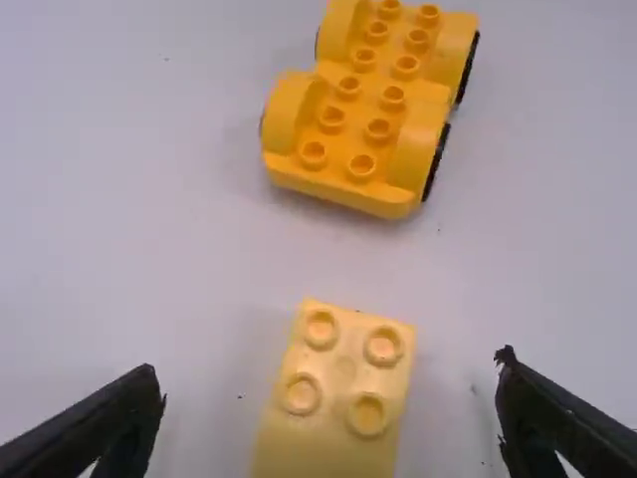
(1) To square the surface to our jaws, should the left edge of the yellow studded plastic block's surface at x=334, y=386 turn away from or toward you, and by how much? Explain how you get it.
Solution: Normal (right, down, forward): x=-0.10, y=-0.42, z=-0.90
Line between the fingertips: x=1.00, y=-0.01, z=-0.03
Result: turn it toward me by 4°
